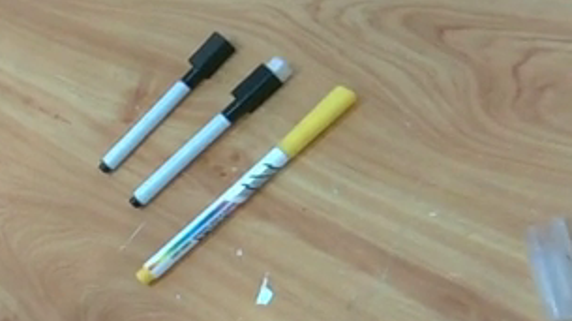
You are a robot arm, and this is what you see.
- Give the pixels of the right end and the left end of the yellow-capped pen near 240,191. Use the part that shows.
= 352,91 and 141,280
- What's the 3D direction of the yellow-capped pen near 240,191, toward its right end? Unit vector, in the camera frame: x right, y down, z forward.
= (0.73, -0.69, 0.04)
